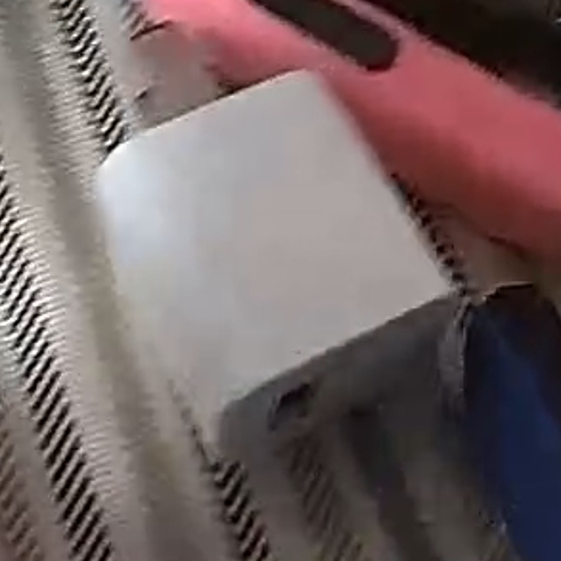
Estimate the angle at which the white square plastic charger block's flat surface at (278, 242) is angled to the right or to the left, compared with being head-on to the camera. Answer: right by 2°
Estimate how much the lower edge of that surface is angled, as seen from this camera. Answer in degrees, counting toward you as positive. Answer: 25
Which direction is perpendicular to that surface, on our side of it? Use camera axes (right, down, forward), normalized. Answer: [0.03, -0.39, -0.92]
